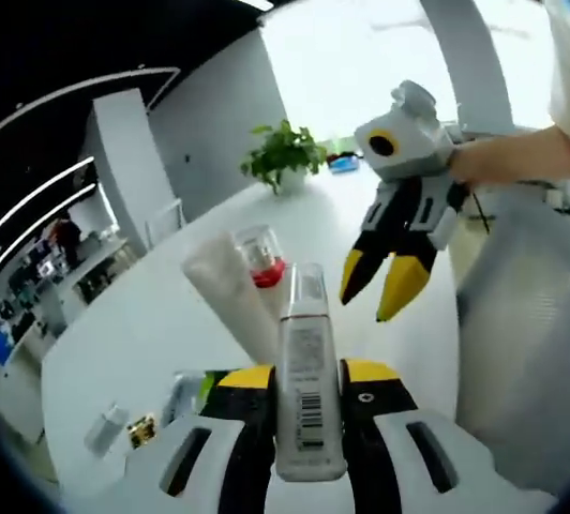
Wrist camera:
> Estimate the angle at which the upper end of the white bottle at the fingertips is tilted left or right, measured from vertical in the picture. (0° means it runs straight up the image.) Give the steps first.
Ends: upper x=307, y=264; lower x=306, y=481
Result: 0 degrees.
